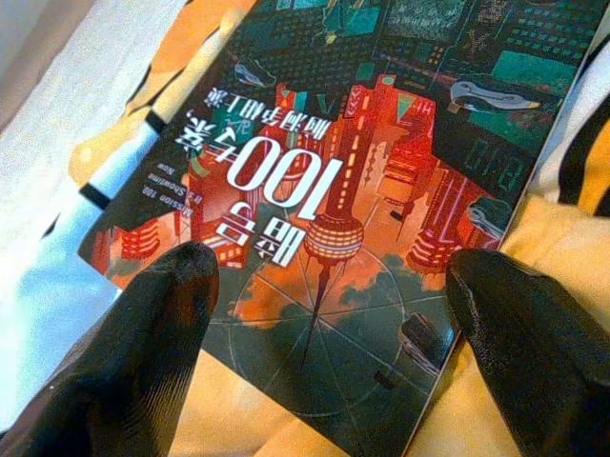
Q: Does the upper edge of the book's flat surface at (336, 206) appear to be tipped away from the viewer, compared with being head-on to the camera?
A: yes
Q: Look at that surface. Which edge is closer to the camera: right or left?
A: right
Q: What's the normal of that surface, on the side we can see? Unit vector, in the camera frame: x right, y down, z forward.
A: (-0.30, -0.36, -0.88)
